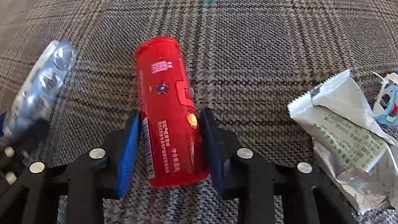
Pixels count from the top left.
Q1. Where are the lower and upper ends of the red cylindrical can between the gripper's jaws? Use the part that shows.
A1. (179, 185) and (156, 36)

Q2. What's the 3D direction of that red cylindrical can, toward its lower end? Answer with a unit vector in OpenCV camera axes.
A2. (0.21, 0.91, -0.35)

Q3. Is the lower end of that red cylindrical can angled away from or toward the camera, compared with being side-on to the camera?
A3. toward

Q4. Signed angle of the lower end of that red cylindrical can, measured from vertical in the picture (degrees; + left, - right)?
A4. -9

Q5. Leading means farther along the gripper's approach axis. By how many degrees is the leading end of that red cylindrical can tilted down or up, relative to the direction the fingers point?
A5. 40° up

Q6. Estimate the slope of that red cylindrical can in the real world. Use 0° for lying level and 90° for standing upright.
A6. 0°

